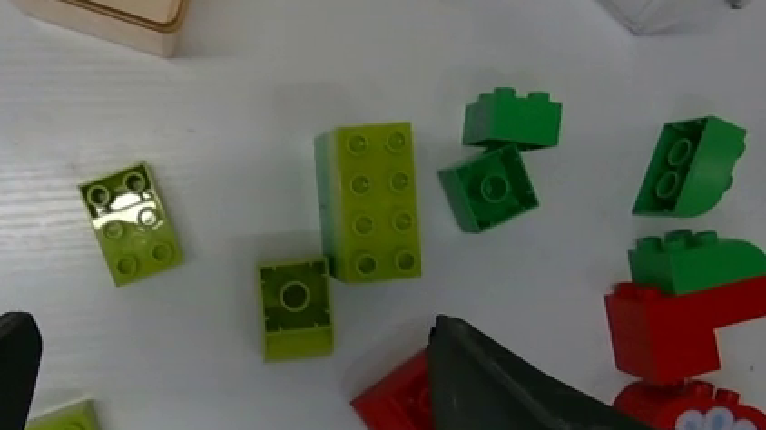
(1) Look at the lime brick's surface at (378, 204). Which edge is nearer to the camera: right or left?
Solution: the left edge
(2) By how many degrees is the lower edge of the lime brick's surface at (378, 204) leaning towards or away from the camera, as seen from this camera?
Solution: 0 degrees
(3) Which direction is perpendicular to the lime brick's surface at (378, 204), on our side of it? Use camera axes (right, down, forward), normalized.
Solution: [0.27, 0.01, -0.96]
